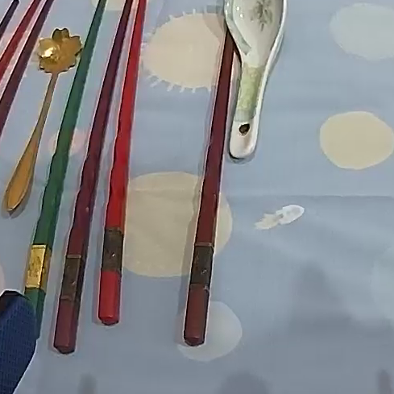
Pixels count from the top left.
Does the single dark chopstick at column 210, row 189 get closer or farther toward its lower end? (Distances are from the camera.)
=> closer
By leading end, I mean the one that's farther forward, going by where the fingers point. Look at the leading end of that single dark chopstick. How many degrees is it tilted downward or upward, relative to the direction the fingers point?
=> 36 degrees up
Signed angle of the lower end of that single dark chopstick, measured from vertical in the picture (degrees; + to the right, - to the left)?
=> -7
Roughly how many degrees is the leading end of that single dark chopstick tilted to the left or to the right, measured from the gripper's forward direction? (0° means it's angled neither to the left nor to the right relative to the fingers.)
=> 5 degrees right
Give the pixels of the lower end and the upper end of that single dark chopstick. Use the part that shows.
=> column 191, row 346 and column 231, row 32
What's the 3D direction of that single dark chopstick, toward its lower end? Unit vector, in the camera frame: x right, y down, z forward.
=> x=-0.12, y=0.82, z=-0.55
